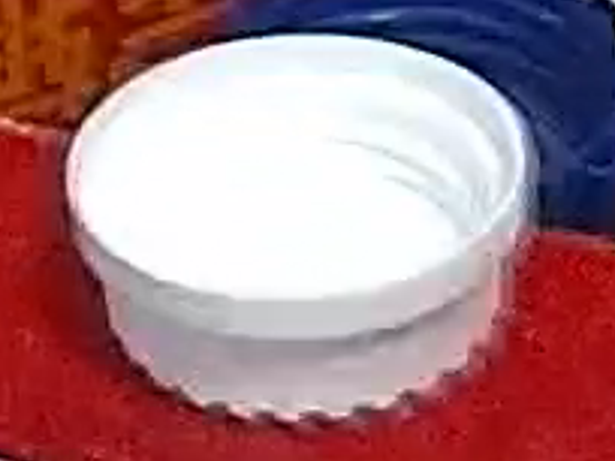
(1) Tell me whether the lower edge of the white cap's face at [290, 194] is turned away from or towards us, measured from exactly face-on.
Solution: Towards.
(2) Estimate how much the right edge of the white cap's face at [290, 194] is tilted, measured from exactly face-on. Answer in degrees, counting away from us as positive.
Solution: -1
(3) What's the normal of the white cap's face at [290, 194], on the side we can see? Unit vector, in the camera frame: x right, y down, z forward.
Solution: (-0.01, -0.75, -0.66)
